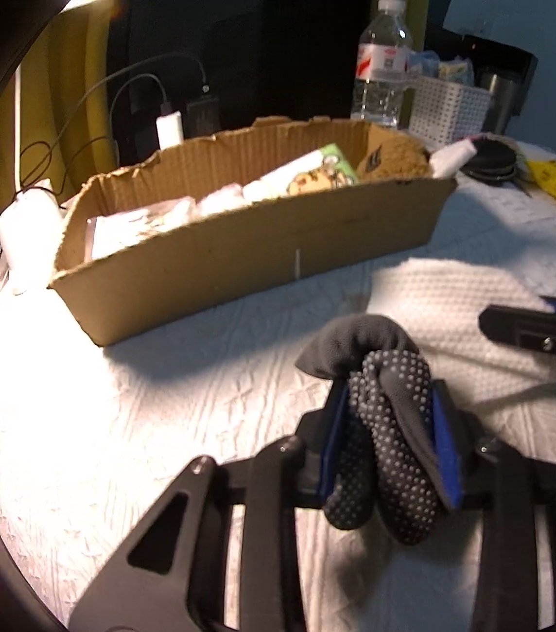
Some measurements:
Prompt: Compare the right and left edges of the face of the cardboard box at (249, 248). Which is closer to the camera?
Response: left

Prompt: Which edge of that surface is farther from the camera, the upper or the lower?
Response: lower

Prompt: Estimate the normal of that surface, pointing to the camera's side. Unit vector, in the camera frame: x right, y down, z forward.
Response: (0.33, 0.80, -0.49)

